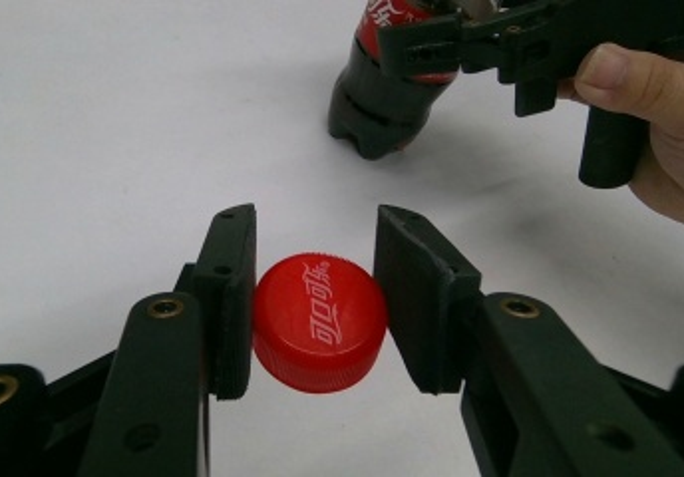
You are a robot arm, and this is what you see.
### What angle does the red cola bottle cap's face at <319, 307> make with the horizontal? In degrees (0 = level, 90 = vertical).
12 deg

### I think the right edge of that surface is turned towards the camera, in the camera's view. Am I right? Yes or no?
No

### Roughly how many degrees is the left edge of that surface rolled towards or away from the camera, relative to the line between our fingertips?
Towards by 5 deg

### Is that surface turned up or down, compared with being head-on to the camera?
Up

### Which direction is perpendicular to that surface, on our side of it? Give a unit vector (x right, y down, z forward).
x=0.19, y=-0.63, z=-0.76

